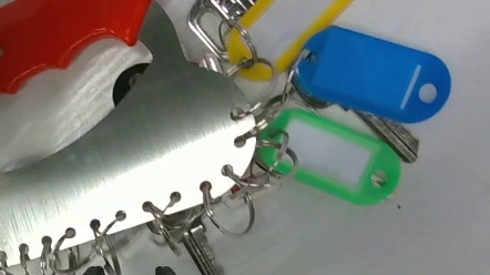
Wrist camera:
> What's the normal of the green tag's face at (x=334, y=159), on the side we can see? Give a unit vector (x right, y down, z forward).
[0.12, 0.04, -0.99]
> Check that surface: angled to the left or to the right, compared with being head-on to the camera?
Right
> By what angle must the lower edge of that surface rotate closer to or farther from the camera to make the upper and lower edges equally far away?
Turn it 6 degrees closer to the camera
